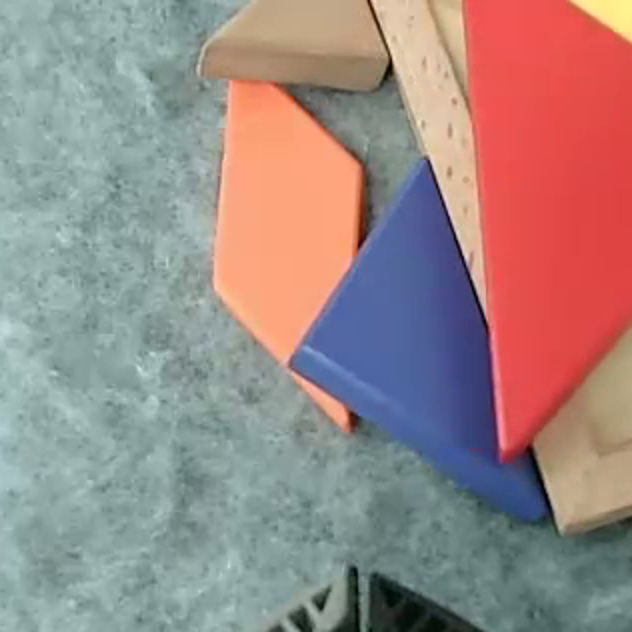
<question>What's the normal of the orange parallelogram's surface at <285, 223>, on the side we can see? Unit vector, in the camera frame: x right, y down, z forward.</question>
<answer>(-0.17, -0.35, -0.92)</answer>
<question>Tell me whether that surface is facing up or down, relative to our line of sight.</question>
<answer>up</answer>
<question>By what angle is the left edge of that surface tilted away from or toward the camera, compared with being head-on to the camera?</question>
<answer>away by 13 degrees</answer>
